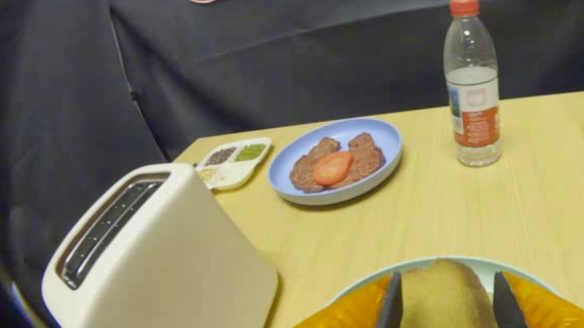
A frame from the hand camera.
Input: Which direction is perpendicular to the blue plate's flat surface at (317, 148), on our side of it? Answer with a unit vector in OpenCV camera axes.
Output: x=-0.39, y=-0.77, z=-0.50
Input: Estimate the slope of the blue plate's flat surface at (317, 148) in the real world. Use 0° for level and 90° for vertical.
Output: 4°
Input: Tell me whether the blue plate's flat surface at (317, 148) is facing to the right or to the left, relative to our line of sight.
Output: To the left
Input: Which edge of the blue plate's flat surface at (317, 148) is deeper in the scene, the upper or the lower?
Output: The upper edge
